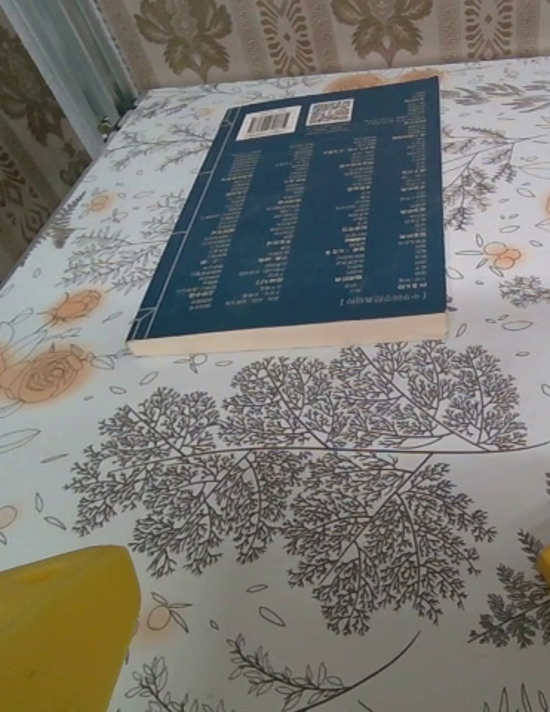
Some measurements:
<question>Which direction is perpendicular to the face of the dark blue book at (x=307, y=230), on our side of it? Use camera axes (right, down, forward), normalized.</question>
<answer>[-0.31, -0.63, -0.71]</answer>
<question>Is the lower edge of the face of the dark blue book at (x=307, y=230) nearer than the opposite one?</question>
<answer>Yes.</answer>
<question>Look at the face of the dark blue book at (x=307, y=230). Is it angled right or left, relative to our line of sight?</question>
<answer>Left.</answer>
